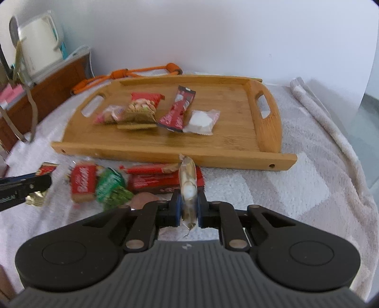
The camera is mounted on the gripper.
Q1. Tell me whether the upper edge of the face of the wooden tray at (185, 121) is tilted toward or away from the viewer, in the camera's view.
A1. away

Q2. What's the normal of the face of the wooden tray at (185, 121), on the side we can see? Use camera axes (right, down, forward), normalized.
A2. x=-0.06, y=-0.69, z=-0.72

